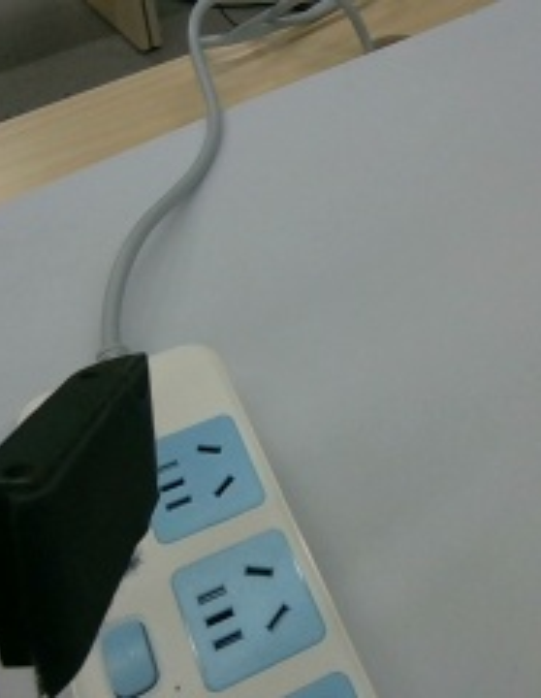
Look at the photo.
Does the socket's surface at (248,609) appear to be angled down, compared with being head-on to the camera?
no
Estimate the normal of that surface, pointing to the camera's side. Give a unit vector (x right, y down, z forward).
[-0.04, -0.58, -0.82]
